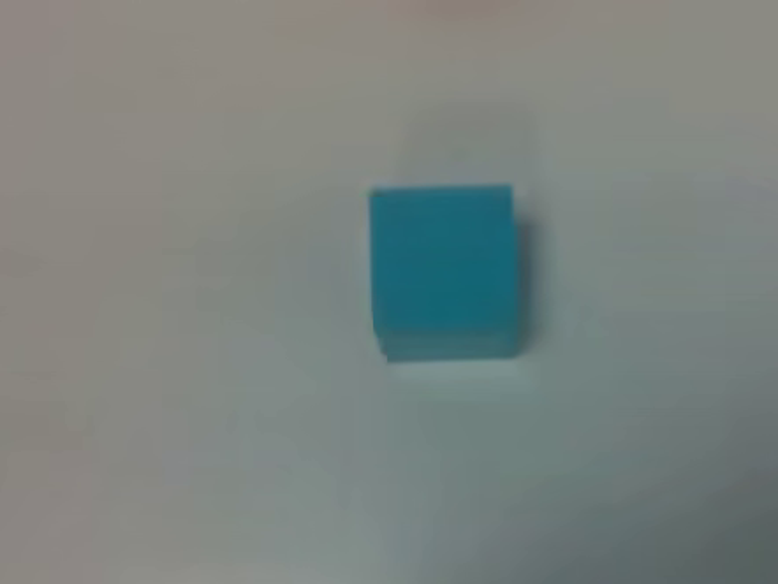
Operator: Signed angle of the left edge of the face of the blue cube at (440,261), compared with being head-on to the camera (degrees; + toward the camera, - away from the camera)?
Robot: -3
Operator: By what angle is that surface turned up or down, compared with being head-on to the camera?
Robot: 18° up
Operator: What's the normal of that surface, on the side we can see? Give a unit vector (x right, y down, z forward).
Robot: (-0.09, -0.28, -0.96)
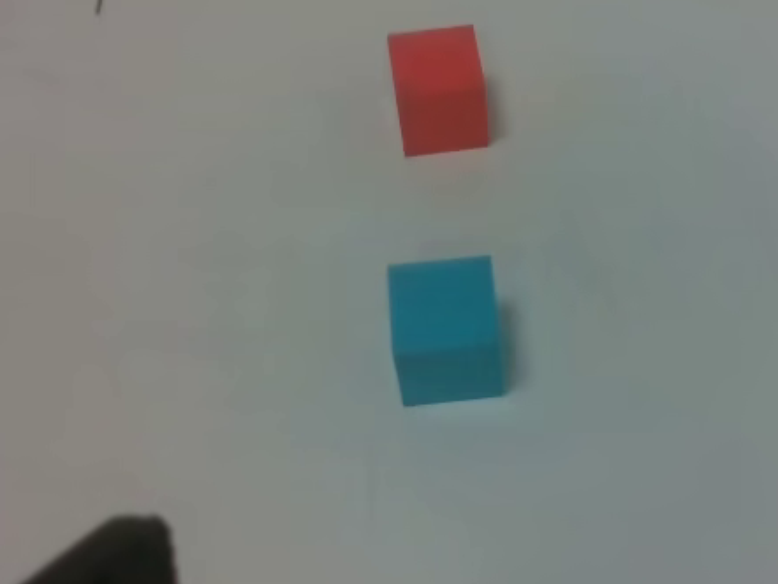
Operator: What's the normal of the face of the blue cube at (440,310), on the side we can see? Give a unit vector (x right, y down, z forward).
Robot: (-0.11, -0.58, -0.81)
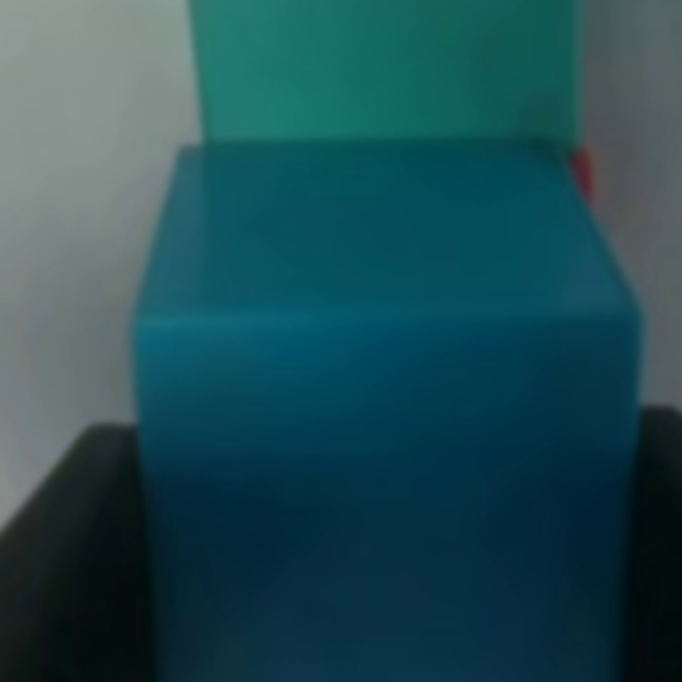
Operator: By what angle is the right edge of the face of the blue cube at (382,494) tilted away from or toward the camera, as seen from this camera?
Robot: 4° away
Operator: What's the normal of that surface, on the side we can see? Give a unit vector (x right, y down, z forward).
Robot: (0.03, 0.43, -0.90)
